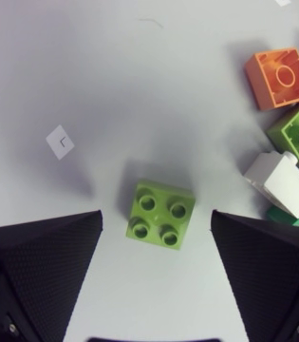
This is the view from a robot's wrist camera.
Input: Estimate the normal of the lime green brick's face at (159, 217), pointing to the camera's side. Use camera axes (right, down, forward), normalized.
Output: [-0.13, 0.09, -0.99]
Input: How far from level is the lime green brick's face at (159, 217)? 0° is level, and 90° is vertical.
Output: 2°
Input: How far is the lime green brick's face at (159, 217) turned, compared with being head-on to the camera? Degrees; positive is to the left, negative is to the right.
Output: 5
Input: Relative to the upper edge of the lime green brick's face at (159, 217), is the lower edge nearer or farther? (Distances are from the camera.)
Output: farther
